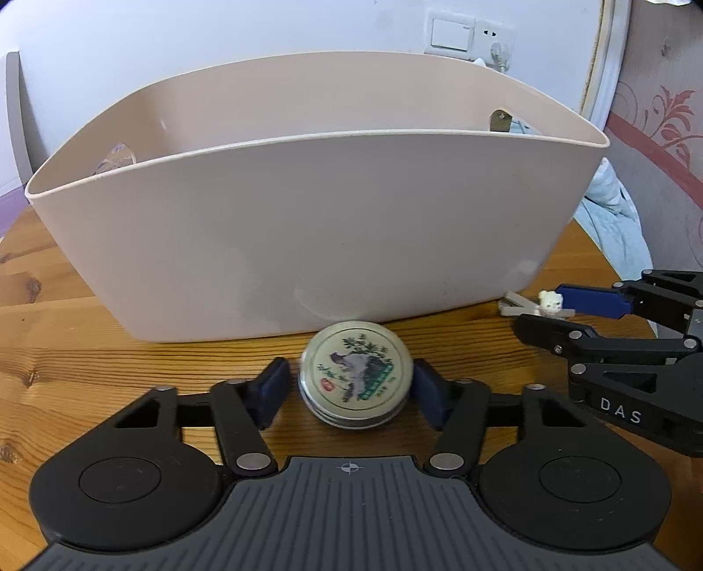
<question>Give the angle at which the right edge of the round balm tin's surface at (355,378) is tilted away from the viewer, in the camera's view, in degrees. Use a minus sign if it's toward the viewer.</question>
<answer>0</answer>
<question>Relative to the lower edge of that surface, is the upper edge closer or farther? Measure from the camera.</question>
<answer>farther</answer>
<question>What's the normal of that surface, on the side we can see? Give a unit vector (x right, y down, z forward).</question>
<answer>x=-0.01, y=-0.58, z=-0.82</answer>
